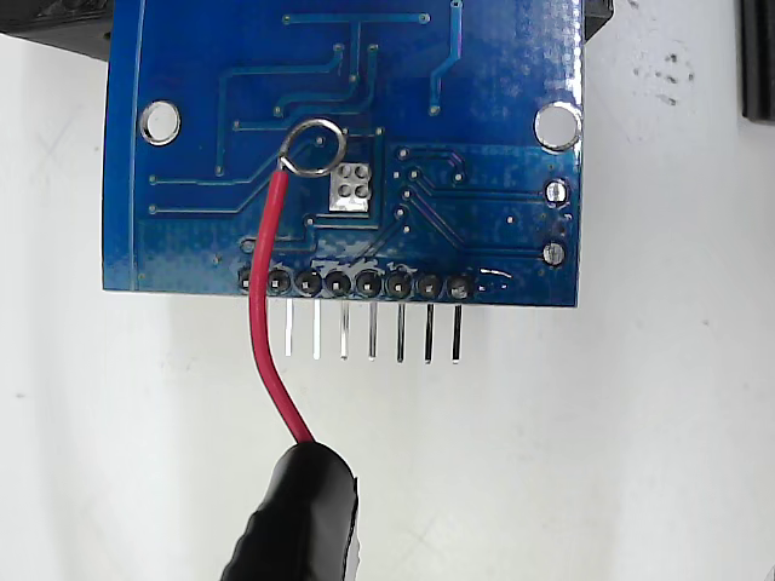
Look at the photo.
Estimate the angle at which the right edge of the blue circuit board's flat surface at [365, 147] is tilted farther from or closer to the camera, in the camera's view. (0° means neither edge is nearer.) 4° closer to the camera.
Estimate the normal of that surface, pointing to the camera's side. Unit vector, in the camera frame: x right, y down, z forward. [-0.05, 0.13, -0.99]
